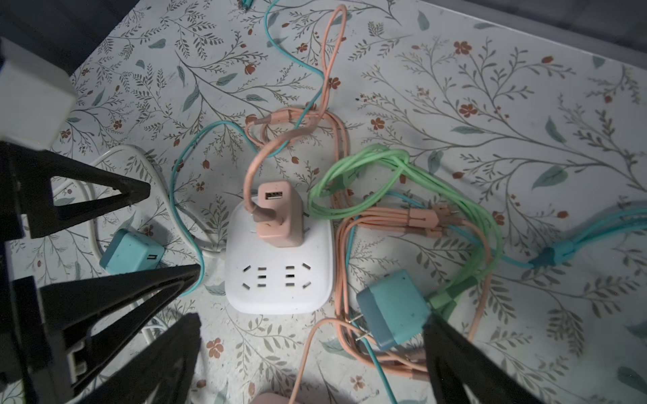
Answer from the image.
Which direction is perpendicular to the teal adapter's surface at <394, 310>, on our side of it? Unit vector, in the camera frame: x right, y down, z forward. [-0.34, -0.36, -0.87]
